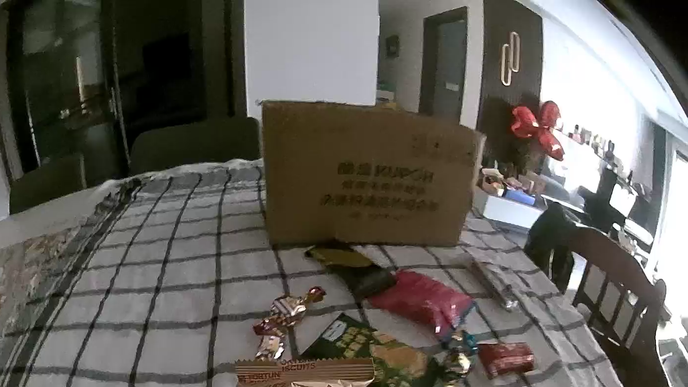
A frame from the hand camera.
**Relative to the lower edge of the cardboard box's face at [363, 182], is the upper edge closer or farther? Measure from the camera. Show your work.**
Normal (right, down, forward): (0.21, 0.36, -0.91)
Result: closer

